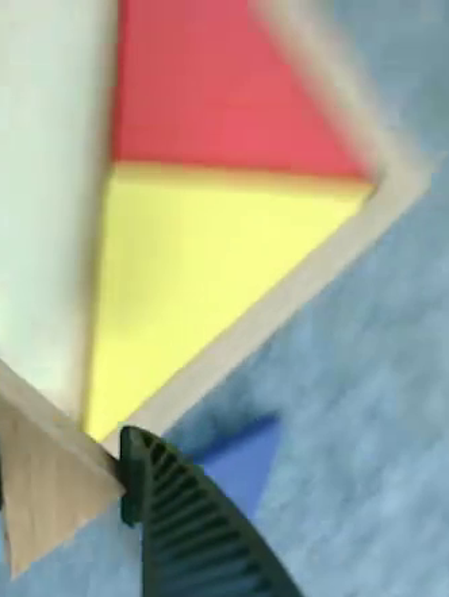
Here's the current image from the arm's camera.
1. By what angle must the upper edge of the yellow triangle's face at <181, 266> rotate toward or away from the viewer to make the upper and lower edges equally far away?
Turn it 4° away from the viewer.
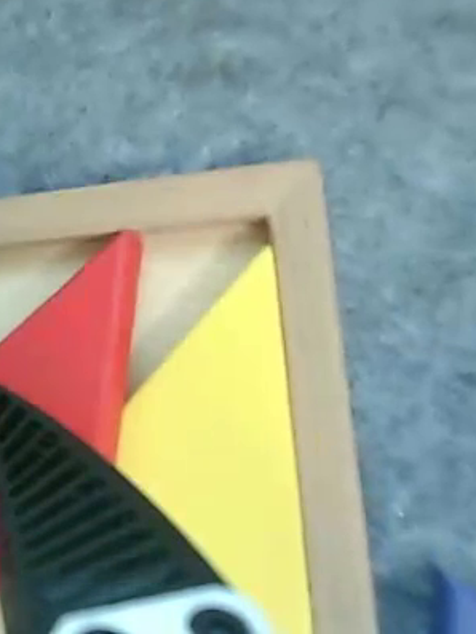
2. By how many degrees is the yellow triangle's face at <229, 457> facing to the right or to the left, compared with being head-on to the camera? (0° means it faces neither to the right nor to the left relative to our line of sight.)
0°.
